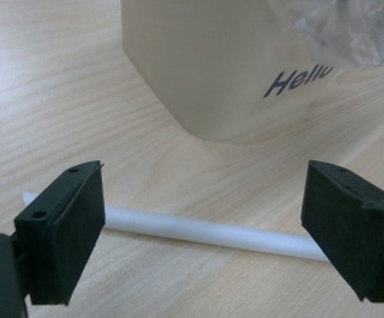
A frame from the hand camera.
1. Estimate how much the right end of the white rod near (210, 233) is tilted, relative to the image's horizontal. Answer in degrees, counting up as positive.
-9
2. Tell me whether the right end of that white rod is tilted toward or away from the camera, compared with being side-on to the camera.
Away.
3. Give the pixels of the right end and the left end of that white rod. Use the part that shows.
(326, 251) and (104, 216)
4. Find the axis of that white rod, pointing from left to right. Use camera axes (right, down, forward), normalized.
x=0.98, y=0.17, z=0.10
